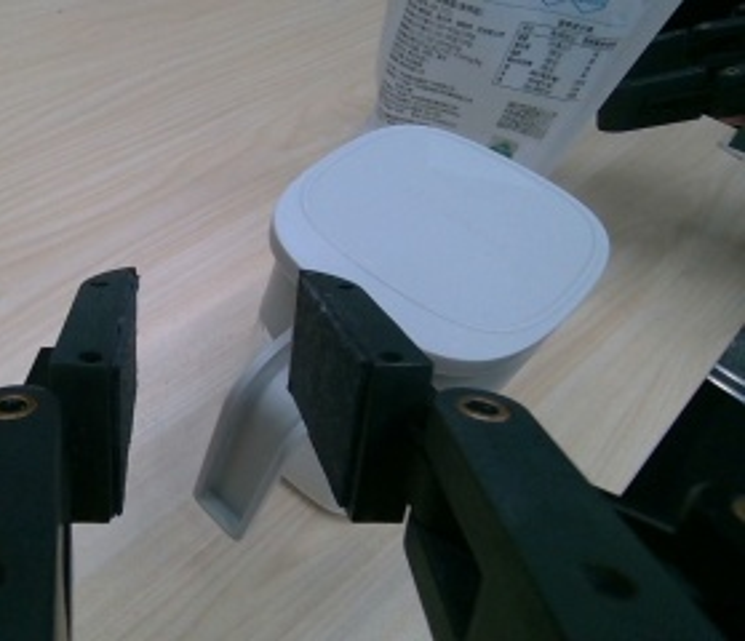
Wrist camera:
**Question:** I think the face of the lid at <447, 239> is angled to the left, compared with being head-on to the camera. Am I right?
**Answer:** No

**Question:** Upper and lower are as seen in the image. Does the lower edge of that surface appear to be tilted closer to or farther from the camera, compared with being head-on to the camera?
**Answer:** Closer

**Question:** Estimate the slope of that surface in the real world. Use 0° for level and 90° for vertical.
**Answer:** 2°

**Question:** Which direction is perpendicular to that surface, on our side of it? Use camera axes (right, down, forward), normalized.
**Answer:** [0.33, -0.60, -0.72]

